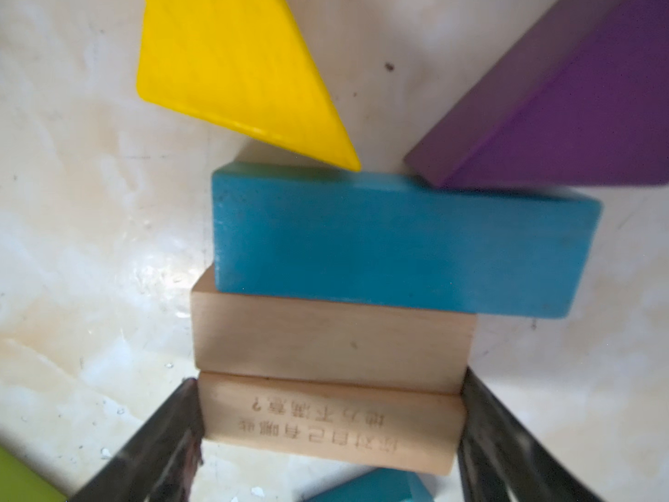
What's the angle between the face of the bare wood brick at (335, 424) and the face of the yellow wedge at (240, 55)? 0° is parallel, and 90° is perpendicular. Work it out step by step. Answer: Normal (right, down, forward): [-0.04, 0.37, -0.93]
Other normal: [-0.04, 0.41, -0.91]
Result: 3°.
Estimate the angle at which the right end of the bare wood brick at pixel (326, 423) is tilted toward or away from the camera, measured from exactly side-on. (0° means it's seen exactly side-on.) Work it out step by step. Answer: Ends: right (468, 444); left (192, 403)
Axis, left to right (right, down, forward): [0.99, 0.12, 0.01]
Result: Away by 2°.
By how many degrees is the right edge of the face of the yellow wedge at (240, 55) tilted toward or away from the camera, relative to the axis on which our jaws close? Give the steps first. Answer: Normal (right, down, forward): [-0.04, 0.41, -0.91]
Line between the fingertips: [1.00, 0.01, 0.03]
Result: Toward by 4°.
